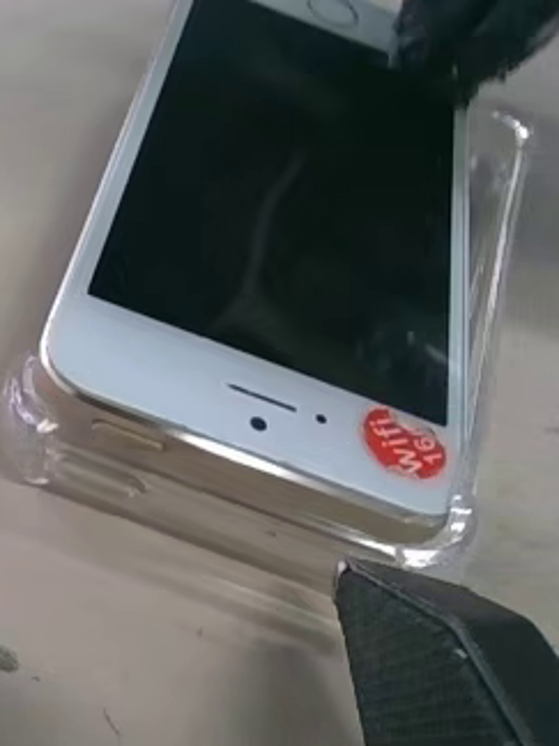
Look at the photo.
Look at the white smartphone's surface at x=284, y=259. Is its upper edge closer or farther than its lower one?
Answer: farther
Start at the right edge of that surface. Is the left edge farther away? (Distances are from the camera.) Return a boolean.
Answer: false
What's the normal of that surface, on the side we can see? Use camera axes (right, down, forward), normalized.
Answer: [0.33, -0.64, -0.70]
